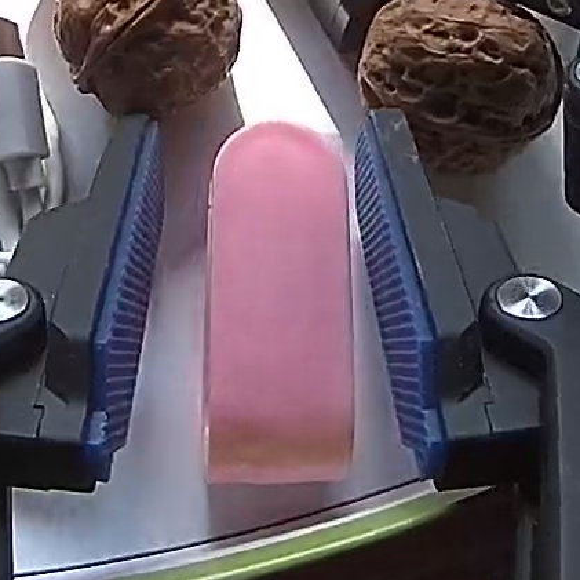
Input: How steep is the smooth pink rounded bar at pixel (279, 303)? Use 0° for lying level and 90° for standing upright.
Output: 7°.
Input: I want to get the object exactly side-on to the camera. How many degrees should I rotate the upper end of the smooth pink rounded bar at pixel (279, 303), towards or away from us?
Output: Turn it 7° towards us.
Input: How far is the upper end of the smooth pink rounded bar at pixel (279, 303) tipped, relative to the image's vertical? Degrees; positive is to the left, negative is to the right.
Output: 1
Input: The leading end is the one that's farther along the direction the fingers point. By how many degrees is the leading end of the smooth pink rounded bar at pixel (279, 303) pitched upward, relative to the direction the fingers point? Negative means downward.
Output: 43
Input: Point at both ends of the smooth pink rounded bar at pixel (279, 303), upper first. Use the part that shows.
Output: (274, 122) and (283, 483)
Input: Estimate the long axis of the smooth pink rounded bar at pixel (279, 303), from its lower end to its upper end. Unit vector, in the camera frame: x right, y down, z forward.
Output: (-0.03, -0.99, 0.13)
